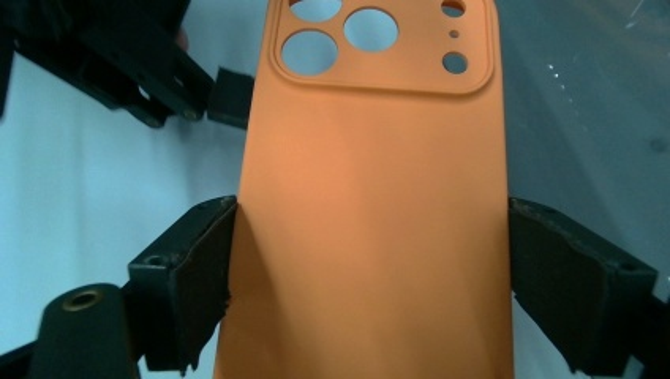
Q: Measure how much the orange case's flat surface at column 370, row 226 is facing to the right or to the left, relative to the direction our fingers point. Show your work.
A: Normal (right, down, forward): x=-0.02, y=-0.18, z=-0.98
Fingers: x=-0.01, y=-0.31, z=0.95
Result: 2 degrees left
